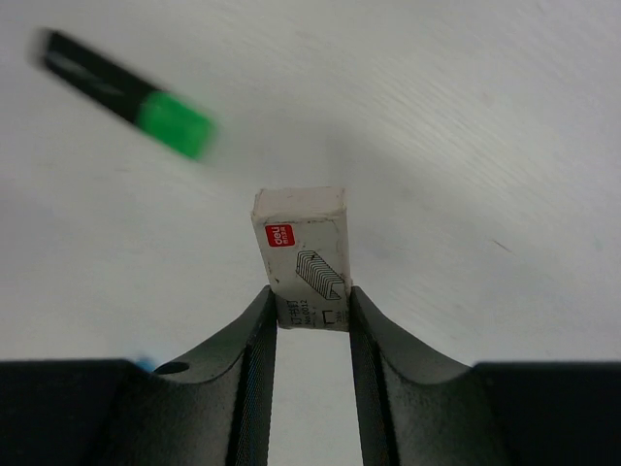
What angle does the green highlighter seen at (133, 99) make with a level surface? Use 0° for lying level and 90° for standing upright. 4 degrees
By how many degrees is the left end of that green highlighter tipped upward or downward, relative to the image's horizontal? 31 degrees upward
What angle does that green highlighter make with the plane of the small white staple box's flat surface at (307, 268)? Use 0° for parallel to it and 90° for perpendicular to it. 13 degrees
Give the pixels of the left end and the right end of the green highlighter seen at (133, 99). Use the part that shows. (38, 41) and (208, 144)
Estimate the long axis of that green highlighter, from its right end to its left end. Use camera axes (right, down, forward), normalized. (-0.86, -0.52, 0.00)
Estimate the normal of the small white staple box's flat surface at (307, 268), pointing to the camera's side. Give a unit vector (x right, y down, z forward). (-0.09, 0.57, -0.81)
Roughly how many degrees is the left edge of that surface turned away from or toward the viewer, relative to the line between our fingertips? 4 degrees away from the viewer
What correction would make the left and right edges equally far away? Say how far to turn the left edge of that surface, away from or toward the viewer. turn it 7 degrees toward the viewer
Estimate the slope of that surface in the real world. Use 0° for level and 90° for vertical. 17 degrees
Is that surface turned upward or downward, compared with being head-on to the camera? downward
